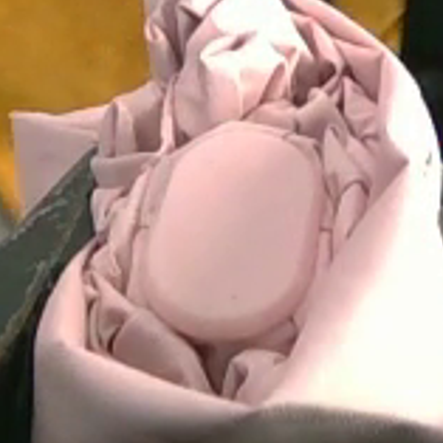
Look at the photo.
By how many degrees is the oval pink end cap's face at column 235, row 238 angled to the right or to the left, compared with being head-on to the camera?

4° left

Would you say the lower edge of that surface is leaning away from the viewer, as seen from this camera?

no

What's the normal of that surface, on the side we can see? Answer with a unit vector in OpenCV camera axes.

(-0.07, -0.49, -0.87)

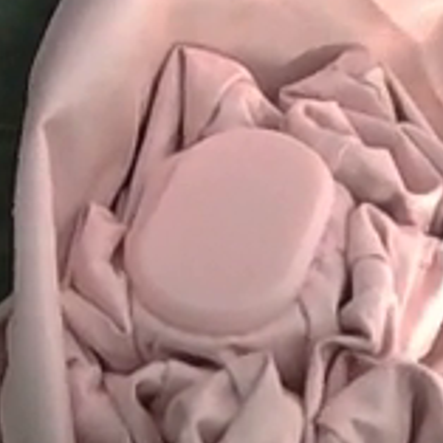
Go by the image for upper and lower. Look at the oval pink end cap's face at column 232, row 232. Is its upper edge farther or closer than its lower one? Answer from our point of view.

farther

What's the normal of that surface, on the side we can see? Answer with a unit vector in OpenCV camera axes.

(-0.13, -0.50, -0.86)

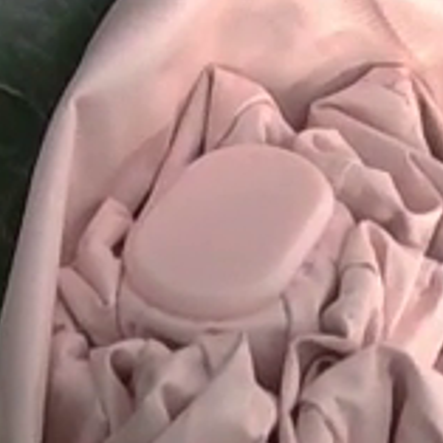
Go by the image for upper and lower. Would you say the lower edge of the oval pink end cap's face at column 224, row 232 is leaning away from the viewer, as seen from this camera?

no

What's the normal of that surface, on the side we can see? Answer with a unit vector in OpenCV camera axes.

(-0.15, -0.60, -0.78)

